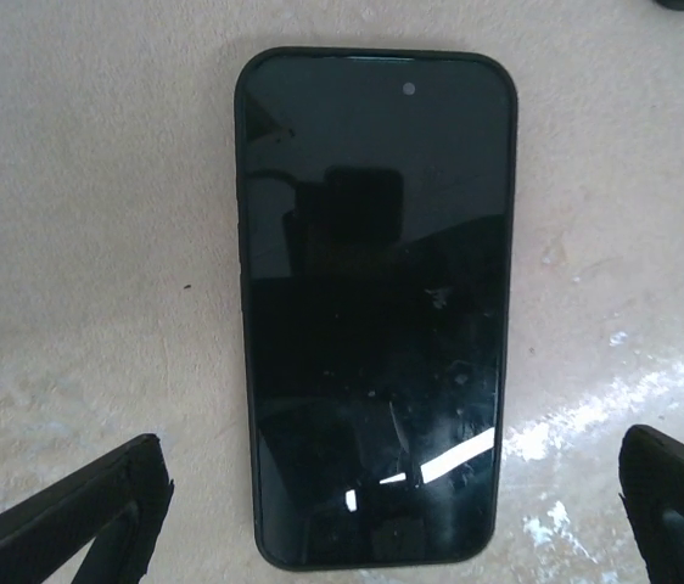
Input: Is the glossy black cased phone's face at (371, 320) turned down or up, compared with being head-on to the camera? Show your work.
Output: Normal (right, down, forward): x=0.02, y=0.14, z=-0.99
Result: down
